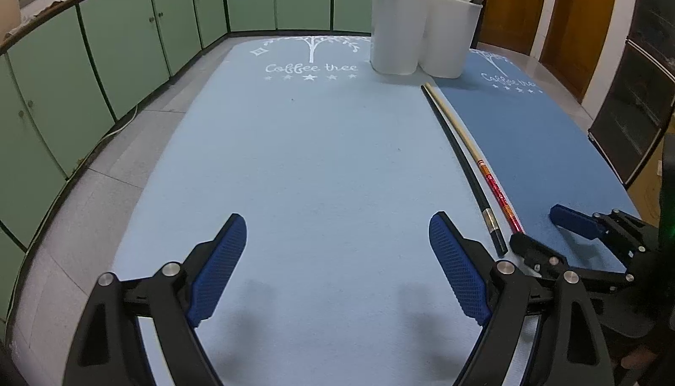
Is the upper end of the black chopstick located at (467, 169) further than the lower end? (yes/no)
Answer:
Yes
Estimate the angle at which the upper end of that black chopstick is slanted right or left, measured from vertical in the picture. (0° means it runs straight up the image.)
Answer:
Left by 26 deg
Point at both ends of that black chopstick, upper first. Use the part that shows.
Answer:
(421, 86) and (503, 256)
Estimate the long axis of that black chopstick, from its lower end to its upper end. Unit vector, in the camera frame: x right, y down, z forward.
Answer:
(-0.03, -0.79, 0.62)
